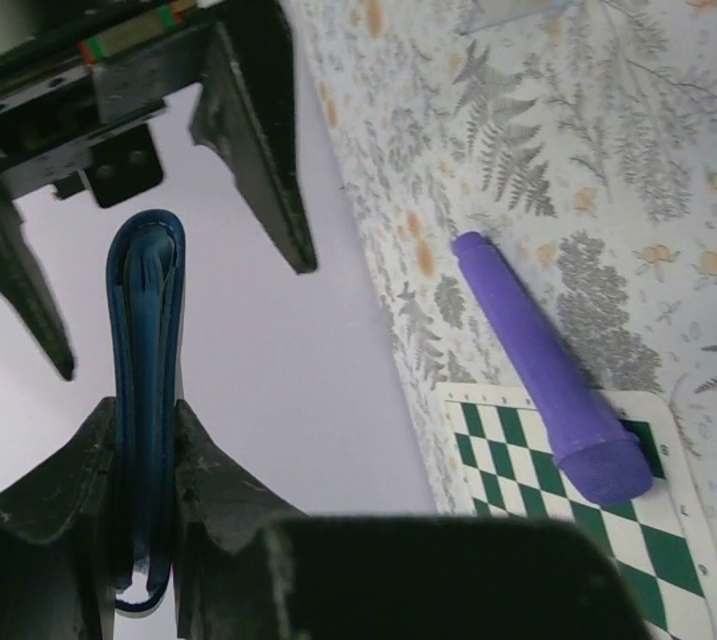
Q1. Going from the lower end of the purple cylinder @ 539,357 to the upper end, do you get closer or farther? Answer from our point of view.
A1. Farther.

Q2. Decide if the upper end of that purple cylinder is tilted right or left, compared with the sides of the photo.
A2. Left.

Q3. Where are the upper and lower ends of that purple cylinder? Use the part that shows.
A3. 464,234 and 625,500

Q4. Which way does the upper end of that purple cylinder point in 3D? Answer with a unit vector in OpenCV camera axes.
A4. (-0.27, -0.76, 0.59)

